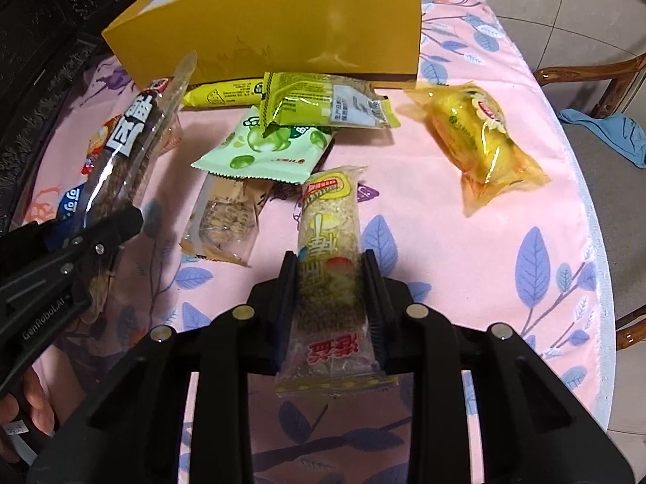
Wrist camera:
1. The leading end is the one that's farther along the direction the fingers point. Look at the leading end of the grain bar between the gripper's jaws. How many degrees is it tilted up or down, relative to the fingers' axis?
28° up
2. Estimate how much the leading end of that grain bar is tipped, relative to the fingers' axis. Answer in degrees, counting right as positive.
-2
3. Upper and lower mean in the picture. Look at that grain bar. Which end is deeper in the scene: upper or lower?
upper
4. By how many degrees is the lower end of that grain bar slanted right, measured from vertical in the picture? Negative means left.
2
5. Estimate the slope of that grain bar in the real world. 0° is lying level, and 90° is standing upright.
18°
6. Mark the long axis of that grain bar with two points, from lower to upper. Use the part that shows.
(331, 394) and (325, 165)
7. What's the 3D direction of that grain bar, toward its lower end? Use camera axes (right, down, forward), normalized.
(0.01, 0.81, -0.59)
